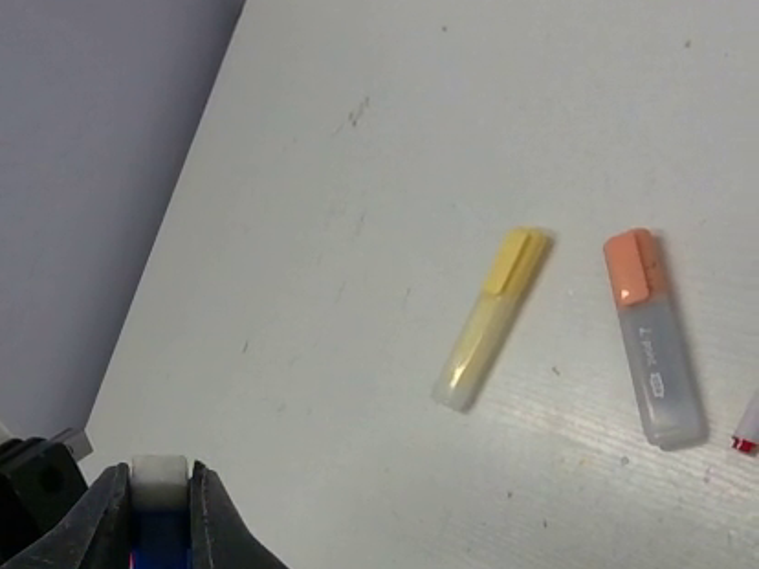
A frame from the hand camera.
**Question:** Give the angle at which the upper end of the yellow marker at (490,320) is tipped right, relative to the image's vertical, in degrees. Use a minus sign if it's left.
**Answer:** 26

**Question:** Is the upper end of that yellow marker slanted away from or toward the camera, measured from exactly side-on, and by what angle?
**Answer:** 0 degrees

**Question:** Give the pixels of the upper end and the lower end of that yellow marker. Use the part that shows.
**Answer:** (534,228) and (447,405)

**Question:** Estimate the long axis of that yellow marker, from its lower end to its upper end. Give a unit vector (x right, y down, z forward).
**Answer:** [0.39, -0.92, 0.00]

